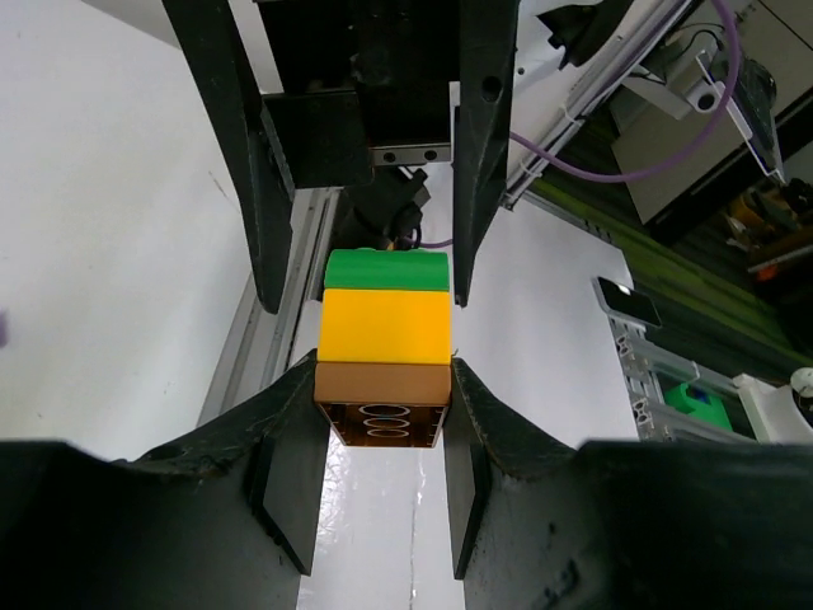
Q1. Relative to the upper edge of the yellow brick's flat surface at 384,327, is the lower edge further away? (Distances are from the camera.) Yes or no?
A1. No

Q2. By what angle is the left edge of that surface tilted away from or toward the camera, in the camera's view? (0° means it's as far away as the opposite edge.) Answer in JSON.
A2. {"direction": "away", "degrees": 2}

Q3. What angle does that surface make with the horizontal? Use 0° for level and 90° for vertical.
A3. 30 degrees

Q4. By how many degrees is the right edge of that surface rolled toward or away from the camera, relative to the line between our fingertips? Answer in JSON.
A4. {"direction": "none", "degrees": 0}

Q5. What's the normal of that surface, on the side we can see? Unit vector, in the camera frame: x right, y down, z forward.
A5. x=0.00, y=-0.45, z=-0.89

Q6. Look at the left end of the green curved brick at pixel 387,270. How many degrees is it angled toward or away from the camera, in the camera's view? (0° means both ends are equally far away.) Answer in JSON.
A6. {"direction": "away", "degrees": 4}

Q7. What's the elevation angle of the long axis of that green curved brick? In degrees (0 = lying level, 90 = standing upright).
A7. 29 degrees

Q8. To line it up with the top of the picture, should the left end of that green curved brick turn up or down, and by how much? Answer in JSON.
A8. {"turn": "down", "degrees": 1}

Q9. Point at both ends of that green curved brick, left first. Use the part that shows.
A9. 325,269 and 449,272

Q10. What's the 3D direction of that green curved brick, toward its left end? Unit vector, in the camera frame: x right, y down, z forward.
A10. x=-1.00, y=-0.03, z=0.04

